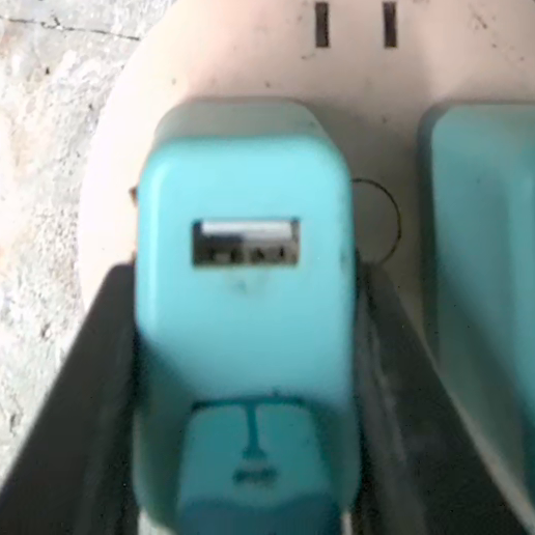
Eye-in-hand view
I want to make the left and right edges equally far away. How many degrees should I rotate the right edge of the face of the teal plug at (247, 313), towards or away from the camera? 0 deg
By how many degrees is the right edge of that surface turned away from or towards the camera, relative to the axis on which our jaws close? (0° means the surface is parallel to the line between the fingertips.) 0 deg
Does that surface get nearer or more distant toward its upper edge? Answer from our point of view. Nearer
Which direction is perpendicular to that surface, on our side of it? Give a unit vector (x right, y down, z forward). x=0.03, y=0.22, z=-0.98
